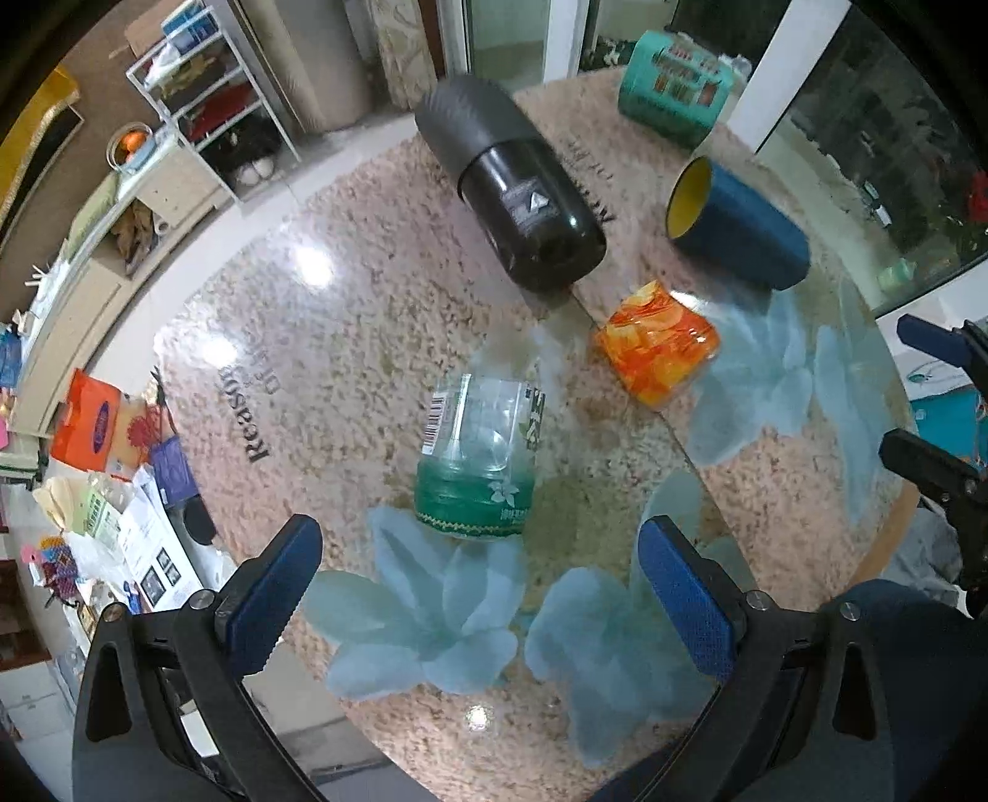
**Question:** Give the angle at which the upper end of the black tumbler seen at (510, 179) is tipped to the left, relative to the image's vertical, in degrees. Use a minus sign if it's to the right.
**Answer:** 34

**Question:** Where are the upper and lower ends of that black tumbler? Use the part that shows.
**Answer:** (437, 82) and (574, 283)

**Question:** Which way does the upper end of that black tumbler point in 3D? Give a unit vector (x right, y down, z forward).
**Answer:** (-0.43, -0.90, 0.05)

